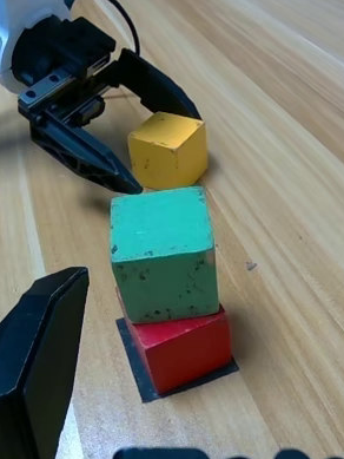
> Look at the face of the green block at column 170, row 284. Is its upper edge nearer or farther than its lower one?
nearer
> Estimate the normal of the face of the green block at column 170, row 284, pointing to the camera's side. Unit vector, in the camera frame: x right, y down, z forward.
[0.08, 0.65, -0.76]
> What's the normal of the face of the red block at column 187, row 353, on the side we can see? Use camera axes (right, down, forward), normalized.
[0.38, 0.55, -0.74]
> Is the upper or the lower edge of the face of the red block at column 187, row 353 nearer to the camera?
upper
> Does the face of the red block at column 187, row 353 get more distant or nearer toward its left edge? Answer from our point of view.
nearer
